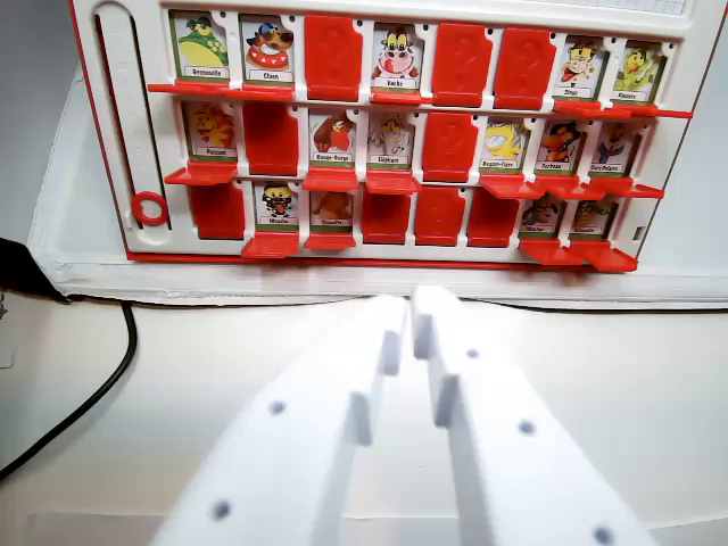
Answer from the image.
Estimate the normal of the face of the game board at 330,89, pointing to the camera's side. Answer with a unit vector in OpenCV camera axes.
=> (0.05, 0.48, -0.88)
